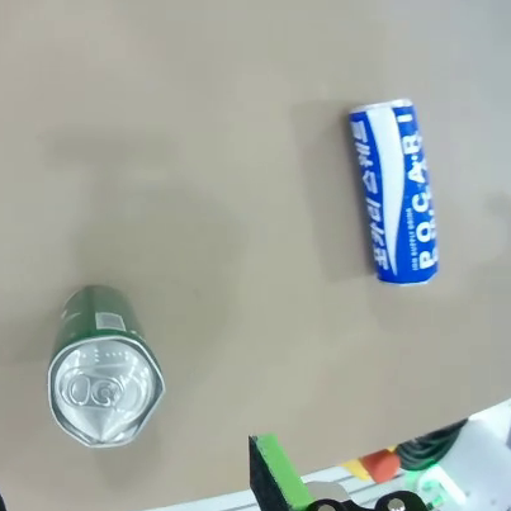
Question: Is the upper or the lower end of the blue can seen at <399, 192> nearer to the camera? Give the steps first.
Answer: Ends: upper <383, 102>; lower <408, 284>
Axis, lower to upper (right, down, forward): x=-0.17, y=-0.95, z=-0.25
Result: the upper end

